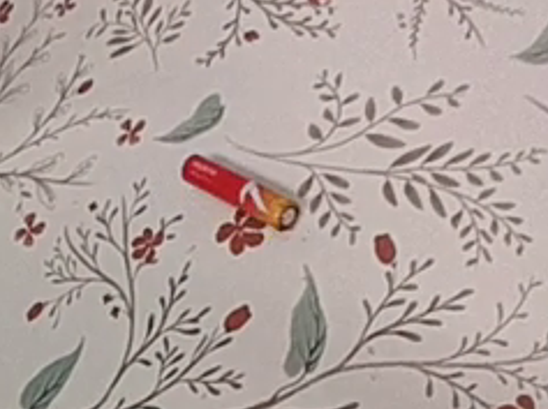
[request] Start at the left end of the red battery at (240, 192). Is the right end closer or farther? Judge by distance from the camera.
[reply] closer
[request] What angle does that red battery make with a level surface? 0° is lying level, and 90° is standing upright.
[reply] 1°
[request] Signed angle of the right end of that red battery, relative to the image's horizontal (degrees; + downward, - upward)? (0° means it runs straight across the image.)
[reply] 28
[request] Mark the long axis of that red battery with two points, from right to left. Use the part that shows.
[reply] (296, 222) and (184, 163)
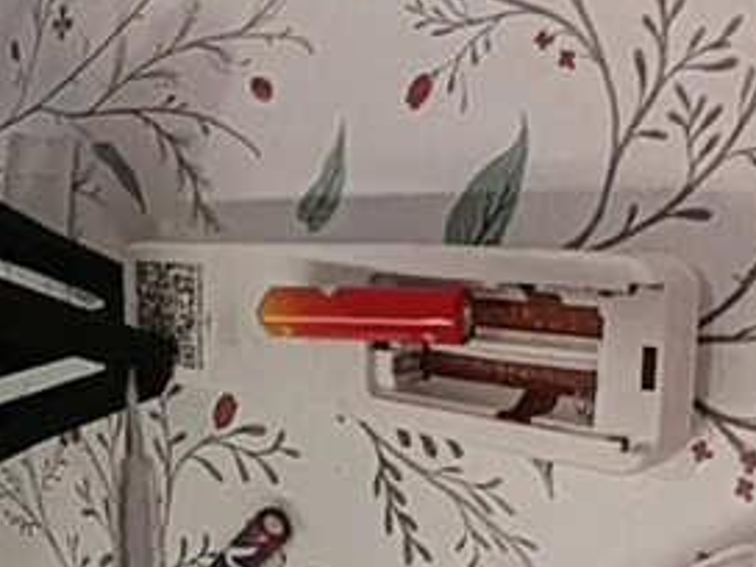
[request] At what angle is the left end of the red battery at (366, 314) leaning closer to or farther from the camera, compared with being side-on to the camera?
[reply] farther from the camera by 28°
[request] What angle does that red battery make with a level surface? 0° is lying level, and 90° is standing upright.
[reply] 13°
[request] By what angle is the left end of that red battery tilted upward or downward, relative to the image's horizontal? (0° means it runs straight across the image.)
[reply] upward by 1°
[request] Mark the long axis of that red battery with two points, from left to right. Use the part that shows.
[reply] (259, 312) and (473, 317)
